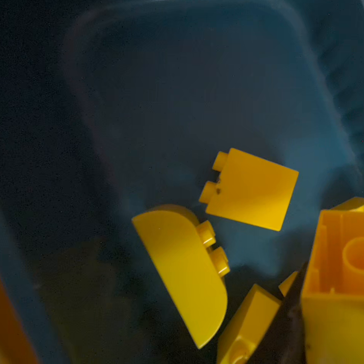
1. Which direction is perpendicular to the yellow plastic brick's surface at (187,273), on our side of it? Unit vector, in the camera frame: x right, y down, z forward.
(-0.03, 0.01, -1.00)
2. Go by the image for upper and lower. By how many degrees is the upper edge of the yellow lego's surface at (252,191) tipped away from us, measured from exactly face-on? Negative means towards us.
-4
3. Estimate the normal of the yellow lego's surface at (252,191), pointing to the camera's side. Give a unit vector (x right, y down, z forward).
(-0.09, 0.03, -1.00)
